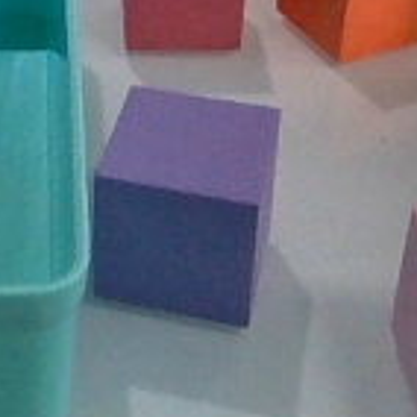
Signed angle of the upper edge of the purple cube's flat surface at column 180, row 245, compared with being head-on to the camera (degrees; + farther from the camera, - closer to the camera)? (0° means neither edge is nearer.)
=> -43
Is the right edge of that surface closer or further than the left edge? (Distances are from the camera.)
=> Closer
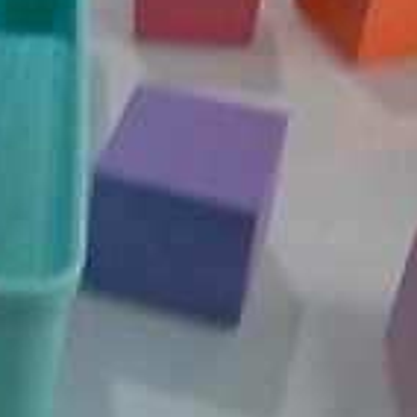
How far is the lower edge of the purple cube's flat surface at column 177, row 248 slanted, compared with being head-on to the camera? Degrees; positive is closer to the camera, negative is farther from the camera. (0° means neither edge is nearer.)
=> -43
